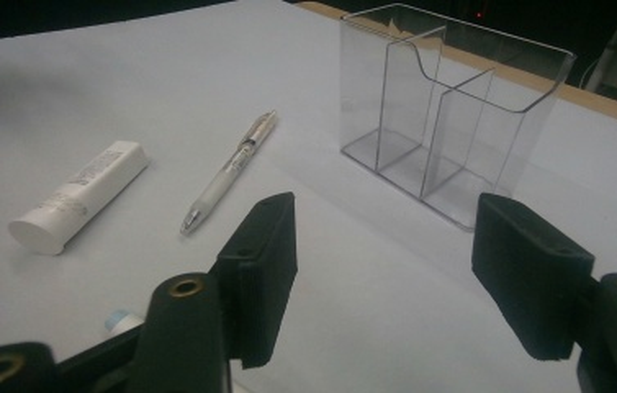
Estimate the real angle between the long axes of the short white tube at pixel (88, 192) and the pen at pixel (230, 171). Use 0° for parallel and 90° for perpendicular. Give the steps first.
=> Ends: right (140, 145); left (26, 247)
Axis, left to right (right, down, forward): [0.20, -0.62, 0.76]
Other ends: upper (275, 112); lower (182, 233)
Other axis, lower to upper: [0.30, -0.65, 0.70]
Result: 7°
